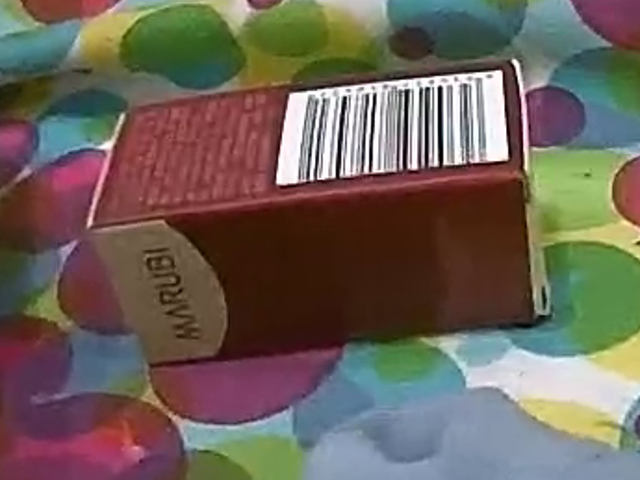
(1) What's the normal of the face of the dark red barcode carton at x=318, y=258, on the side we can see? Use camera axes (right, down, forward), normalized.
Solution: x=-0.06, y=0.63, z=-0.77
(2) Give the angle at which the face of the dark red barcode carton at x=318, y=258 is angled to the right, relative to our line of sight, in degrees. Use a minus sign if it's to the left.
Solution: -5
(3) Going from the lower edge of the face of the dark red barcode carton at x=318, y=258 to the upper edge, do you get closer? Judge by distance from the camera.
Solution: yes
